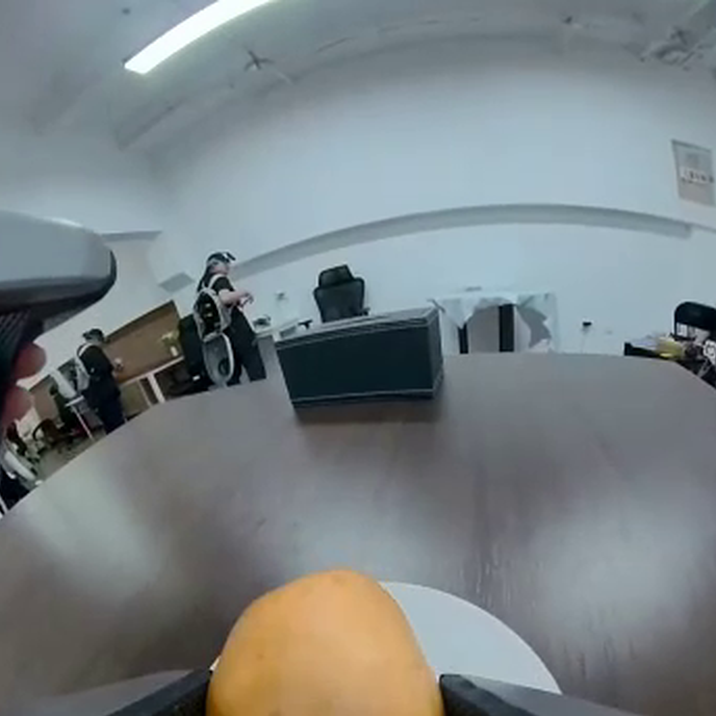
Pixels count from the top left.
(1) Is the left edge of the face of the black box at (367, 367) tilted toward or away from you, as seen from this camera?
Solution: Away from me.
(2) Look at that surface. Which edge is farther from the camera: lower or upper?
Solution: The lower edge.
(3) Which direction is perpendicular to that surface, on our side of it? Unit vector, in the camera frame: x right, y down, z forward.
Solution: [-0.39, 0.15, -0.91]
